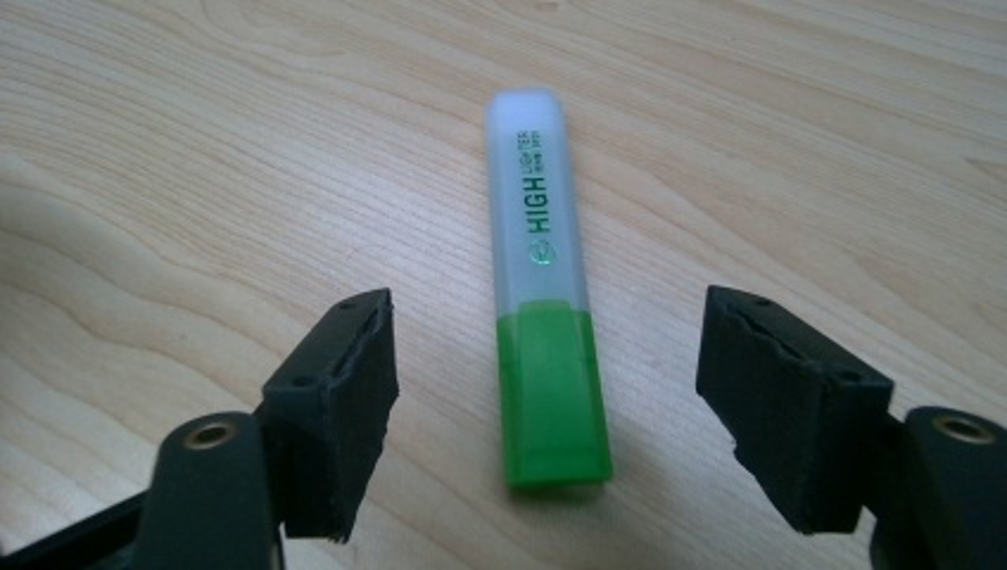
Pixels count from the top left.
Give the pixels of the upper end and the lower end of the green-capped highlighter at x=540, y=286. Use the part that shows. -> x=523, y=89 and x=558, y=484
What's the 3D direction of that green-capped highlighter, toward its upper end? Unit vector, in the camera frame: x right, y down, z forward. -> (-0.05, -0.89, 0.45)
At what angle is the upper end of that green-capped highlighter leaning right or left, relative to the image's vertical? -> Left by 5°.
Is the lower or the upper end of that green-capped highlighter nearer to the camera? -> The lower end.
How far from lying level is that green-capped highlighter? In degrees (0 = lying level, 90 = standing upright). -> 1°.
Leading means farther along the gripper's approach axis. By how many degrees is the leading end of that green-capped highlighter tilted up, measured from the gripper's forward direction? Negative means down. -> 45
